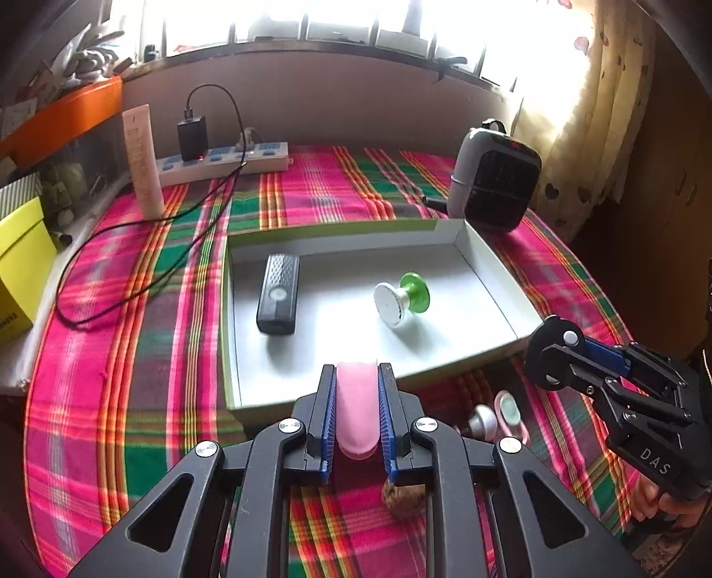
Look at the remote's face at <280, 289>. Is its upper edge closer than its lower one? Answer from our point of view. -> no
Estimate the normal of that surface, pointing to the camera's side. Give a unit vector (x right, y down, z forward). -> [0.16, -0.66, -0.74]
